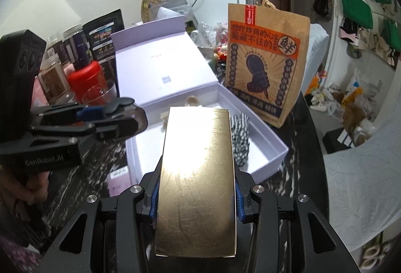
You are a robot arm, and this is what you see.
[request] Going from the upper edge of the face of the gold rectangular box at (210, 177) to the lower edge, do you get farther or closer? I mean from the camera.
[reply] Closer
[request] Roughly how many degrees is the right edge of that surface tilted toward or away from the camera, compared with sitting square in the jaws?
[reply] 0°
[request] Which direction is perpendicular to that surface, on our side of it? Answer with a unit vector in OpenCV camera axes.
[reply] x=0.01, y=-0.45, z=-0.89
